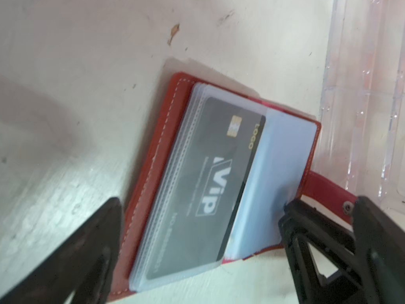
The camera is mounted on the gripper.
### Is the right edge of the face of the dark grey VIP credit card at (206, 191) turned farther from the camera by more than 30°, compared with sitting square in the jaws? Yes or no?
Yes

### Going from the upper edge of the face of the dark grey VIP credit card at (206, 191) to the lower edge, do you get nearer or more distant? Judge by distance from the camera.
More distant

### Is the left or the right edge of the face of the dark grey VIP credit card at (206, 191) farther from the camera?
The right edge

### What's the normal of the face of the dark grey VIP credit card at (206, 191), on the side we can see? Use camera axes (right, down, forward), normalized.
x=0.58, y=0.35, z=-0.73

